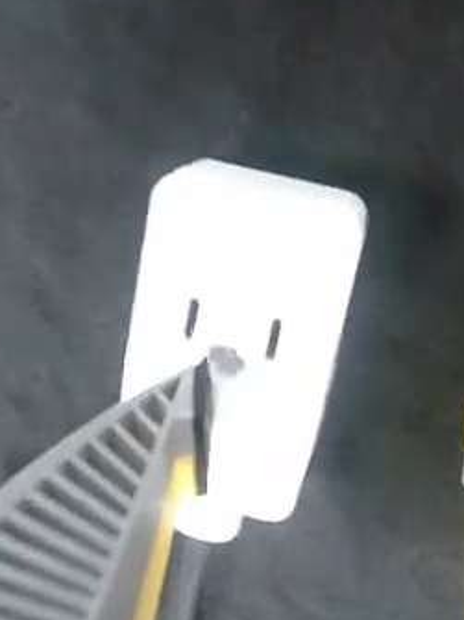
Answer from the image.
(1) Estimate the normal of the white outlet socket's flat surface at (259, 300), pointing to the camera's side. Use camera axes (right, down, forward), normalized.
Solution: (-0.19, 0.25, -0.95)
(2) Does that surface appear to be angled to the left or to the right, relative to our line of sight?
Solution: Left.
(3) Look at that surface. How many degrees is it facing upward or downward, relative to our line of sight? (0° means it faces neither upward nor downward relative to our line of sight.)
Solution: Down by 14 deg.
